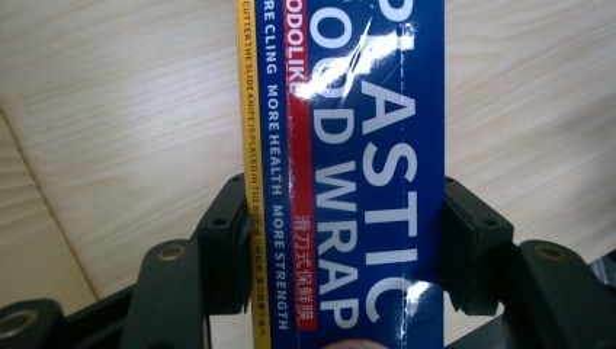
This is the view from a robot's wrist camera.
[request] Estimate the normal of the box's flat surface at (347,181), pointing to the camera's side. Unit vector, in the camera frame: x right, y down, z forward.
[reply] x=0.07, y=0.08, z=-0.99
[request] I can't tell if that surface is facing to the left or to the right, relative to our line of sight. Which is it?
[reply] Right
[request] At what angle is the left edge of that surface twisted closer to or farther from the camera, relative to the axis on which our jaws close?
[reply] Closer by 4 deg
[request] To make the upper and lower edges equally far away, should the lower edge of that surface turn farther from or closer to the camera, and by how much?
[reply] Turn it closer to the camera by 6 deg
